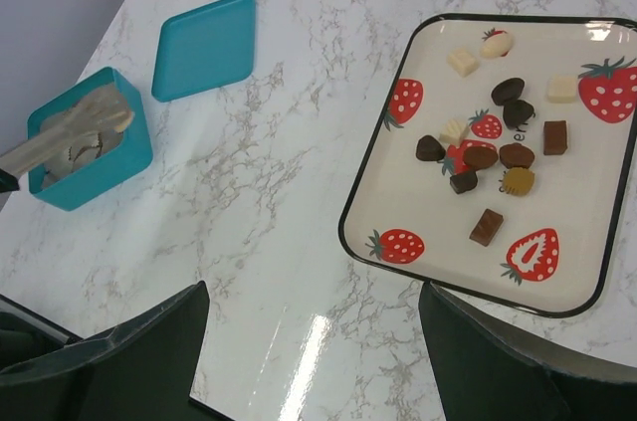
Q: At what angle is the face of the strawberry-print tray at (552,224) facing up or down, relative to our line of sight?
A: 21° up
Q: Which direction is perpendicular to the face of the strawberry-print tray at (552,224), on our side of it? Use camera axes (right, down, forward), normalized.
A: x=-0.30, y=-0.39, z=-0.87
